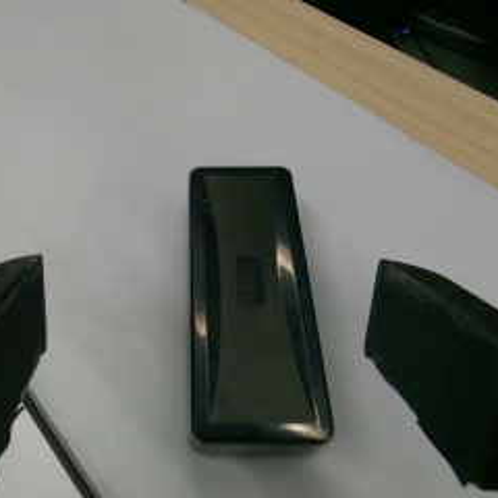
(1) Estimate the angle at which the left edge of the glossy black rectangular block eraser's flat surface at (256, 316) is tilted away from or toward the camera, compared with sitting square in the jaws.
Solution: 3 deg away from the camera.
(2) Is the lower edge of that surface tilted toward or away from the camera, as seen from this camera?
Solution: Toward the camera.
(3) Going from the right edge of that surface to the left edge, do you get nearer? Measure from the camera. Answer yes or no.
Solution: Yes.
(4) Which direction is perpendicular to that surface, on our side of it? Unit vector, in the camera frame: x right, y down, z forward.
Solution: [0.12, -0.51, -0.85]
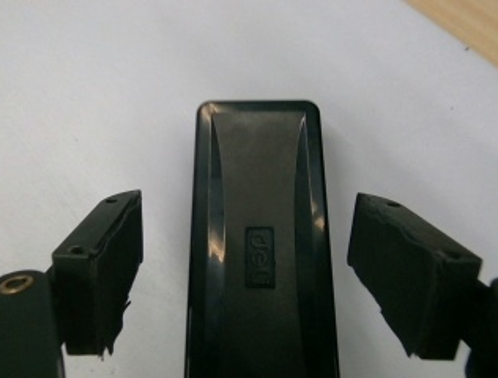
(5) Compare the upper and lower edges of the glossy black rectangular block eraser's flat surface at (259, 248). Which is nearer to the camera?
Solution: The lower edge.
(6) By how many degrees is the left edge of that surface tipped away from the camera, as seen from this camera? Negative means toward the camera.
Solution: -4
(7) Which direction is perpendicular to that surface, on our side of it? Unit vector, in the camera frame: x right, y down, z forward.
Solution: [0.04, -0.31, -0.95]
